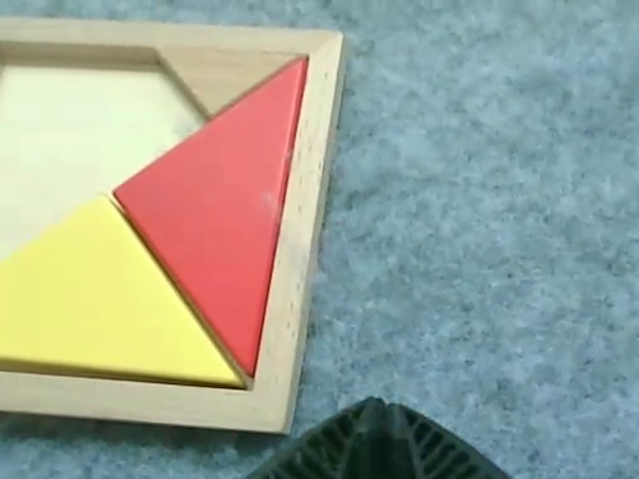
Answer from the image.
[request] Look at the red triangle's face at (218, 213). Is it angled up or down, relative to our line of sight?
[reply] Up.
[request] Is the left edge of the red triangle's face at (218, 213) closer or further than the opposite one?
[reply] Further.
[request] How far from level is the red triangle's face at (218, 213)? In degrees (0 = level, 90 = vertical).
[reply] 0°.
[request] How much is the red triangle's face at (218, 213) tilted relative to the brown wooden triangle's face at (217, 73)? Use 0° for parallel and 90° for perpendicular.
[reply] 1°.
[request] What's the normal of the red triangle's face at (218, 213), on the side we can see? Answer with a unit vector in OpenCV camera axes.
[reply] (-0.18, -0.39, -0.90)
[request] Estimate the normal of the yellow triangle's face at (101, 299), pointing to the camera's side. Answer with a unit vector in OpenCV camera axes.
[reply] (-0.20, -0.38, -0.90)
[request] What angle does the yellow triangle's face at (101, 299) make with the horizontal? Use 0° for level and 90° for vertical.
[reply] 1°.
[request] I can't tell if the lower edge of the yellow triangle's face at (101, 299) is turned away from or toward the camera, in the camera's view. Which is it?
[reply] Toward.
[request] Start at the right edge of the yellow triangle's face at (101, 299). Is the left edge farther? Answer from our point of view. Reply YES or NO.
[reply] YES
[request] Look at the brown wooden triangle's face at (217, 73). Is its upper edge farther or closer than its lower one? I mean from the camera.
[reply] Farther.
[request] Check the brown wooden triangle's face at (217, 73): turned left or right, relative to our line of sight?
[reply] Left.
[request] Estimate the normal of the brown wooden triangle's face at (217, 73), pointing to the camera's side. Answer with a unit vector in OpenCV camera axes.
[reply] (-0.20, -0.41, -0.89)
